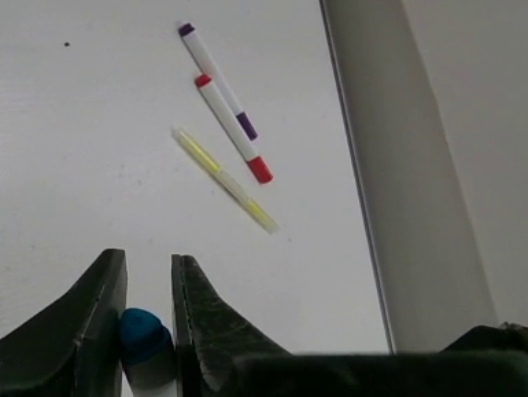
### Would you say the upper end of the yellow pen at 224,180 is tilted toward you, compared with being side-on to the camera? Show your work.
Ends: upper 173,129; lower 275,231
Axis, lower to upper (right, down, forward): (-0.52, -0.55, -0.66)
Result: yep

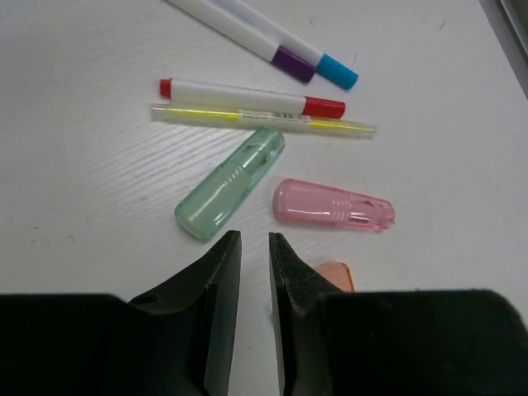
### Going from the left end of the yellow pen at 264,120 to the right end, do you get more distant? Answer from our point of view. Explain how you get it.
Ends: right 376,129; left 151,111
Axis, left to right (right, down, forward): (0.98, 0.03, 0.20)
Result: yep

